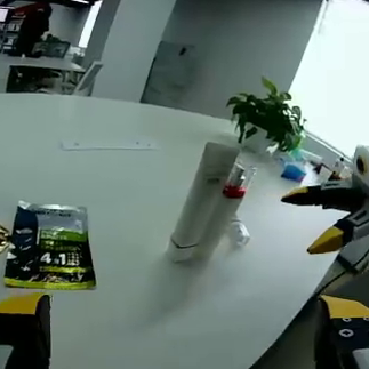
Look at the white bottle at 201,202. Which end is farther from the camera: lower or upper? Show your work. Ends: upper 224,142; lower 176,262
Axis, lower to upper (right, down, forward): x=0.30, y=-0.86, z=-0.41
Result: lower
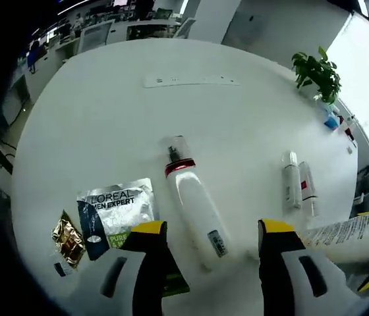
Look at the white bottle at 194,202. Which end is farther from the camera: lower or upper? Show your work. Ends: upper 172,137; lower 222,265
Axis, lower to upper (right, down, forward): x=-0.30, y=-0.83, z=0.46
Result: upper
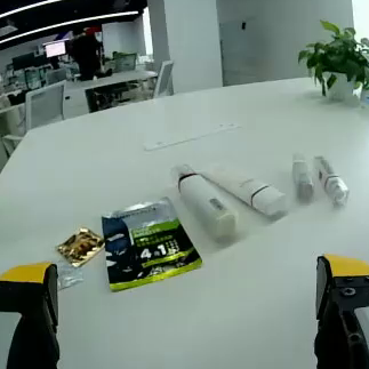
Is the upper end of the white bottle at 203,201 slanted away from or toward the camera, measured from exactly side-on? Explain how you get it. Ends: upper 176,165; lower 230,236
Axis, lower to upper (right, down, forward): x=-0.37, y=-0.51, z=0.77
Result: away
